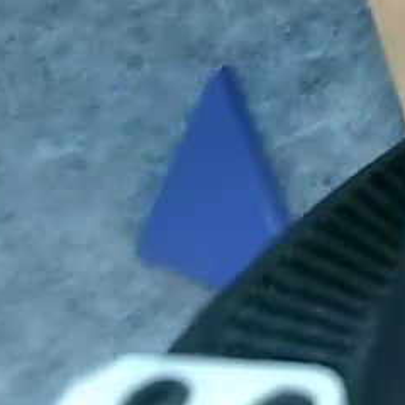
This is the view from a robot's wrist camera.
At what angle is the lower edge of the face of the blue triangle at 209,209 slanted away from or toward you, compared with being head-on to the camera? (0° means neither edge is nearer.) away by 17°
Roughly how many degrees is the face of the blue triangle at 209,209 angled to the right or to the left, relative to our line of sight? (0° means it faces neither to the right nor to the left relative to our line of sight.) left by 26°
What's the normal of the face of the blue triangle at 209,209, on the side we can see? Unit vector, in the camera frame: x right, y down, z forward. x=-0.42, y=0.26, z=-0.87
